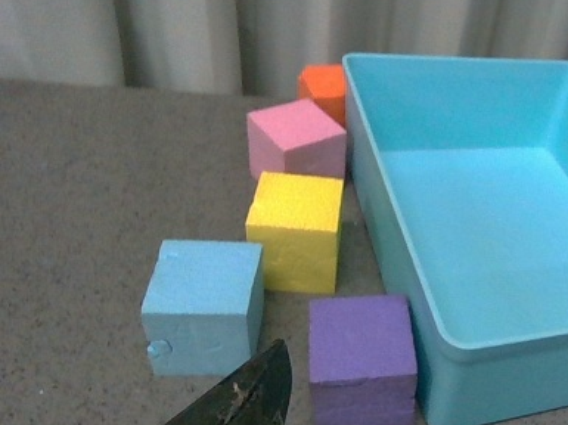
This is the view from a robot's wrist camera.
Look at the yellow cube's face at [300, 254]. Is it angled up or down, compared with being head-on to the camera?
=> Down
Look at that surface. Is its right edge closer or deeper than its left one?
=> Closer
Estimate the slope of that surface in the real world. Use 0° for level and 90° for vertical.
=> 90 degrees
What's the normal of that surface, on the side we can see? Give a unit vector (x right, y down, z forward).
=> [-0.18, 0.63, -0.76]
